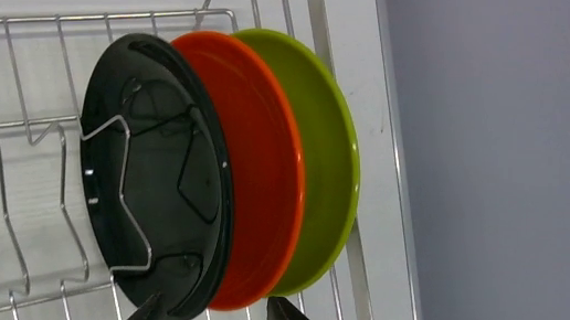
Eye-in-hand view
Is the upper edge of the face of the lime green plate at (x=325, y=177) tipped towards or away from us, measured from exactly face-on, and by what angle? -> 7 degrees away
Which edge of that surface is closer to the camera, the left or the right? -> right
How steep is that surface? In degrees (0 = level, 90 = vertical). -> 48 degrees
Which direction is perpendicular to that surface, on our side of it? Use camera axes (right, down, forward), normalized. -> x=-0.35, y=-0.16, z=-0.92
